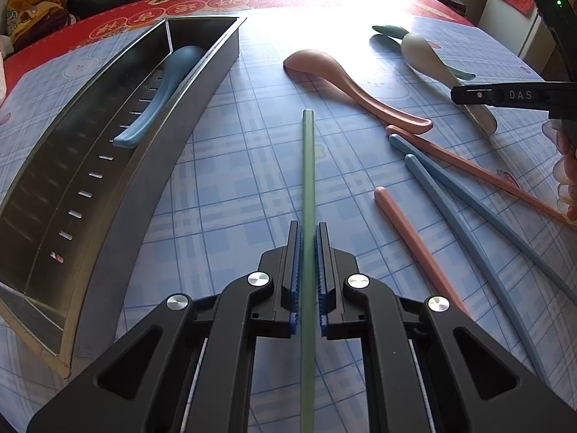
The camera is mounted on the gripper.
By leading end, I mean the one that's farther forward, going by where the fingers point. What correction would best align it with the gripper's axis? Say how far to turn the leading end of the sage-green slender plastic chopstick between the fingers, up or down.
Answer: Turn it down by 36 degrees
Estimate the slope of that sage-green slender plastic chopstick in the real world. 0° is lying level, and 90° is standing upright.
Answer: 1 degree
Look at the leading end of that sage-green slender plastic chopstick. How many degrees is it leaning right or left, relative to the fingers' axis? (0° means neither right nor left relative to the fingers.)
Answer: Right by 1 degree
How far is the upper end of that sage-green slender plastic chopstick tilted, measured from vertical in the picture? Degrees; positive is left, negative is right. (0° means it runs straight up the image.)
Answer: 0
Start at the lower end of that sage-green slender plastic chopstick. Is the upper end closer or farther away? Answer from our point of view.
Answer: Farther away
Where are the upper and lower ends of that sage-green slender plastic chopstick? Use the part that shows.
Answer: [308, 109] and [307, 432]
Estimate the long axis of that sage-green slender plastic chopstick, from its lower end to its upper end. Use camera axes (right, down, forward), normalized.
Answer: [0.04, -0.89, 0.45]
